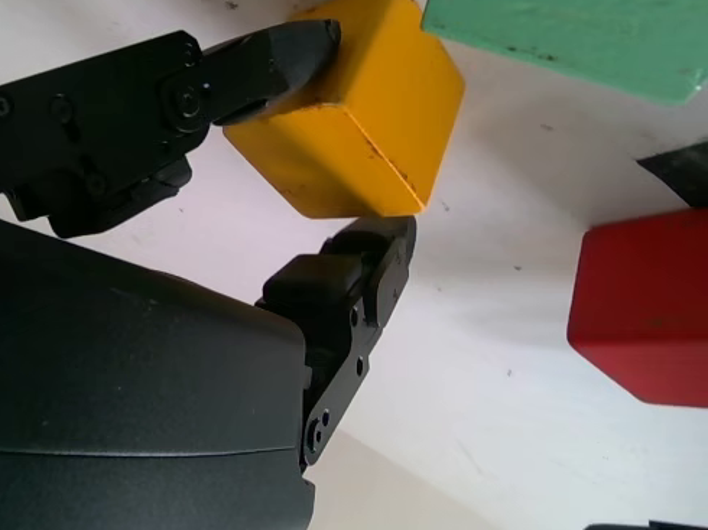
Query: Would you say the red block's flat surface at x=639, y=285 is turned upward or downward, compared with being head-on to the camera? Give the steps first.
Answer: Normal (right, down, forward): x=-0.73, y=-0.54, z=-0.43
Result: up
